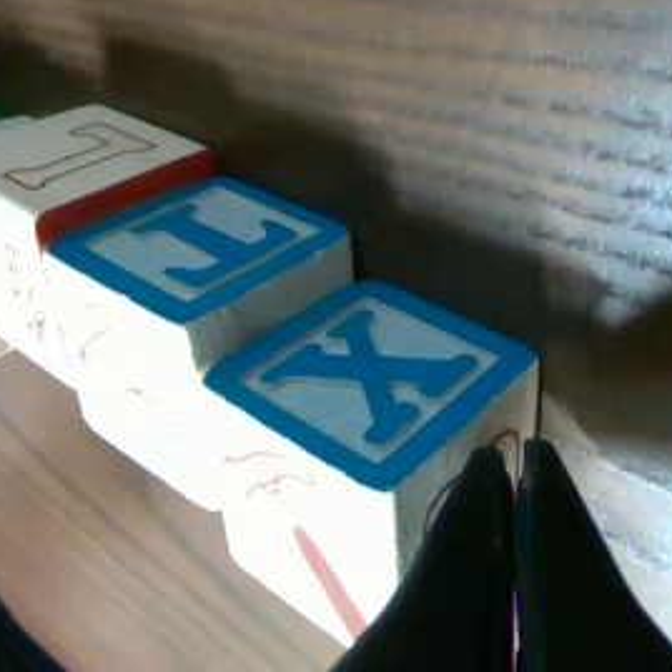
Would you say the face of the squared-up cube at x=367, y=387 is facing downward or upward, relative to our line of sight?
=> up
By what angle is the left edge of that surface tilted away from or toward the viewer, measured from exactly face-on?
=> away by 2°
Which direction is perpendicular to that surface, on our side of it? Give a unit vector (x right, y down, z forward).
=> (-0.04, -0.80, -0.61)
